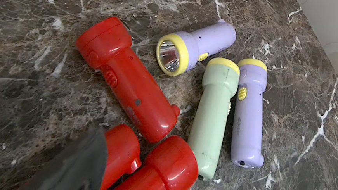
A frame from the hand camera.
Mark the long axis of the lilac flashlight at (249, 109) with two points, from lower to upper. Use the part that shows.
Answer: (244, 166) and (253, 59)
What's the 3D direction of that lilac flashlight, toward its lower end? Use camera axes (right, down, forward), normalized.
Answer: x=-0.25, y=0.90, z=-0.35
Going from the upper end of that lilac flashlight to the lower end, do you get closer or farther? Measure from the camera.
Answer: Closer.
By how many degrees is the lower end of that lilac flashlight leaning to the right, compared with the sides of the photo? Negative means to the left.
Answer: -5
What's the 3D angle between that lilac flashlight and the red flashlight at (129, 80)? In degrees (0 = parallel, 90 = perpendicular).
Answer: 59 deg.
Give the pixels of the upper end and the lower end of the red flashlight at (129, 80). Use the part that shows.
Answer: (93, 25) and (166, 135)
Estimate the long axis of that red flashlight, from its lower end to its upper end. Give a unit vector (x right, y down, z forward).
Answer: x=-0.59, y=-0.79, z=-0.14
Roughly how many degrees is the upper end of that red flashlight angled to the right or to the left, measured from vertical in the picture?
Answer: To the left by 33 deg.
